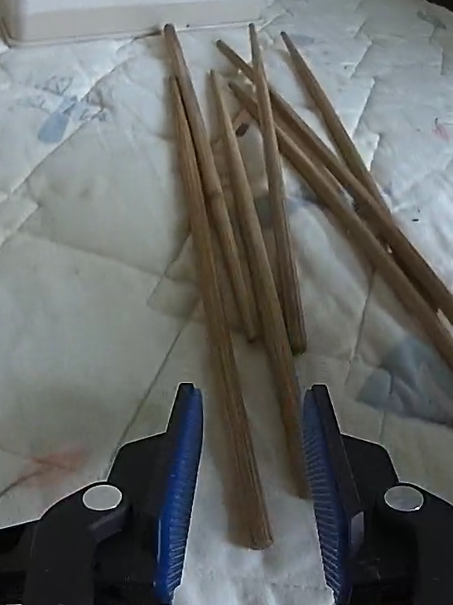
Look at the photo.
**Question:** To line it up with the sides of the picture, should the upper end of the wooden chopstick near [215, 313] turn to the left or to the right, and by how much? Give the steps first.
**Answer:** Ends: upper [174, 76]; lower [262, 549]
Result: turn it 10 degrees to the right

